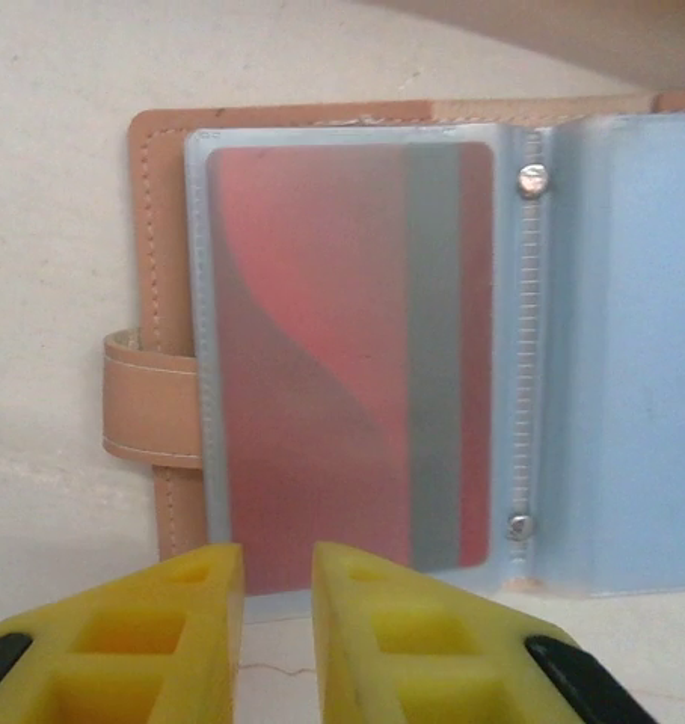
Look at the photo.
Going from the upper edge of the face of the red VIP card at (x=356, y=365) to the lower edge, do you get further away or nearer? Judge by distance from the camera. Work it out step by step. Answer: Normal (right, down, forward): [0.23, 0.16, -0.96]
Result: further away
